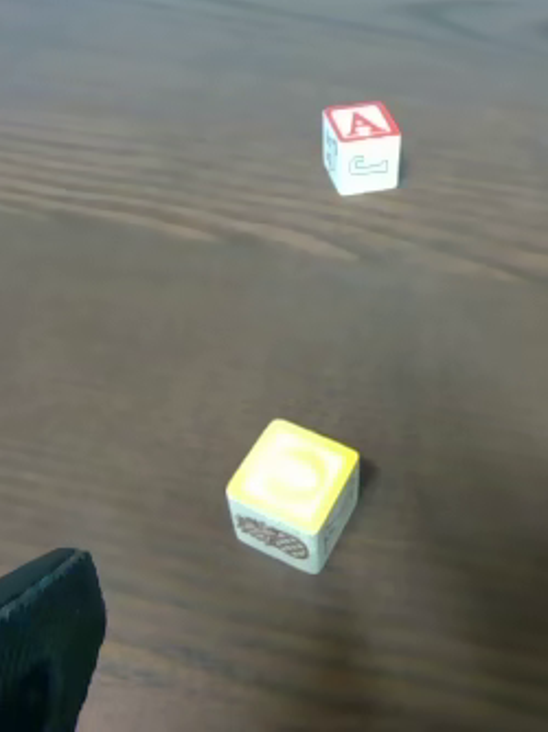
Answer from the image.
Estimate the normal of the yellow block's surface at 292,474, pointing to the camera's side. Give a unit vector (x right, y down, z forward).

(-0.12, -0.59, -0.80)

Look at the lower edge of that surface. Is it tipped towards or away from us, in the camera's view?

towards

